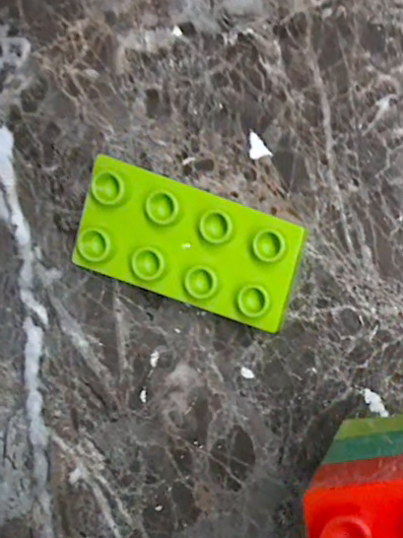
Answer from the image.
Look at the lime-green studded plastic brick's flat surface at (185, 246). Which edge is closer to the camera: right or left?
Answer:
The right edge
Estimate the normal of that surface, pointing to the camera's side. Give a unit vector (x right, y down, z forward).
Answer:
x=-0.33, y=0.00, z=-0.94
